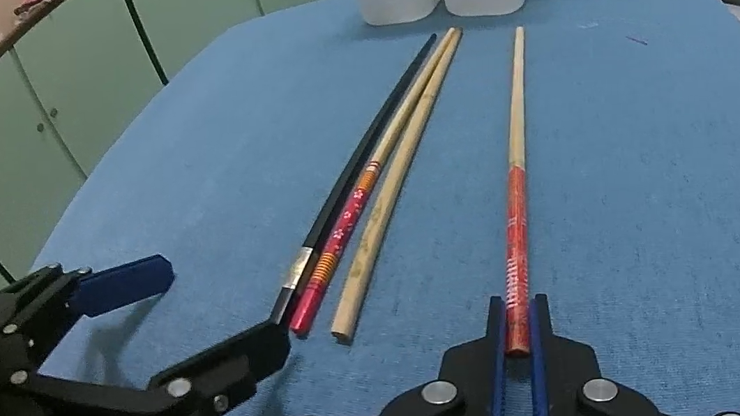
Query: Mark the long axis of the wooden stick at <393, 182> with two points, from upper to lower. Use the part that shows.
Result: <460, 29> and <338, 340>
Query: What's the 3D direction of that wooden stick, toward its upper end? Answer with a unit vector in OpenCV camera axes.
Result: (0.30, -0.73, 0.61)
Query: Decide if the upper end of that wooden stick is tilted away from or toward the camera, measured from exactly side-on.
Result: Away from the camera
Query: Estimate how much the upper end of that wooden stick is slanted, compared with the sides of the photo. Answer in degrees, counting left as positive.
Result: -22
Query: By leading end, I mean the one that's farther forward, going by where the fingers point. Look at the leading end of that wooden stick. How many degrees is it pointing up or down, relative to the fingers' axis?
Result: Up by 31 degrees
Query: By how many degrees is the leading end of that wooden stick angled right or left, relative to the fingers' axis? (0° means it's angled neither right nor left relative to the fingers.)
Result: Right by 5 degrees
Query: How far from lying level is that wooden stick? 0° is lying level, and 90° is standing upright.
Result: 0 degrees
